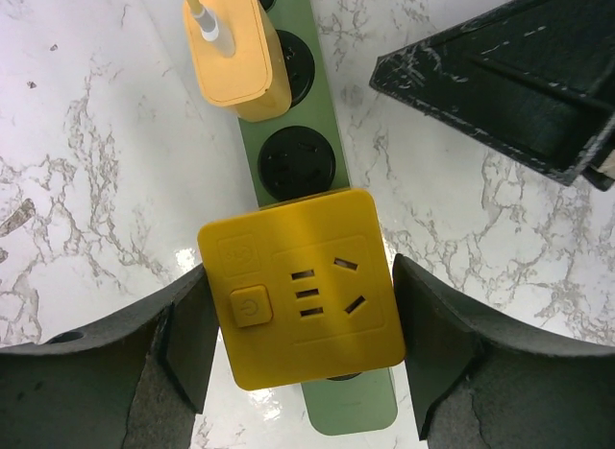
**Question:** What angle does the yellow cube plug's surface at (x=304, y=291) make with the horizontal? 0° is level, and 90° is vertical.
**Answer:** 8 degrees

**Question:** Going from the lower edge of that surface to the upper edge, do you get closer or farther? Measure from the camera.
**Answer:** Closer

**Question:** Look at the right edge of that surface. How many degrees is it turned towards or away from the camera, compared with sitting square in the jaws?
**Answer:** 2 degrees towards

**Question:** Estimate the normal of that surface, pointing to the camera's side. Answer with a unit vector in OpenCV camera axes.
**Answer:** (-0.05, 0.10, -0.99)

